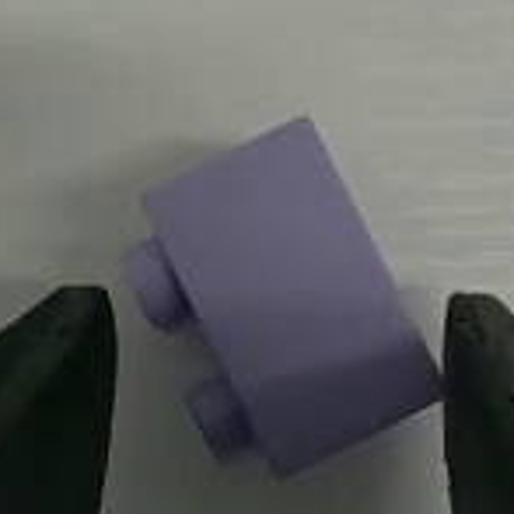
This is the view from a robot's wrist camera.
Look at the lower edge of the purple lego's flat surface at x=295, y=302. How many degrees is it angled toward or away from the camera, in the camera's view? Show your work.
Normal (right, down, forward): [0.03, -0.12, -0.99]
Result: 5 degrees toward
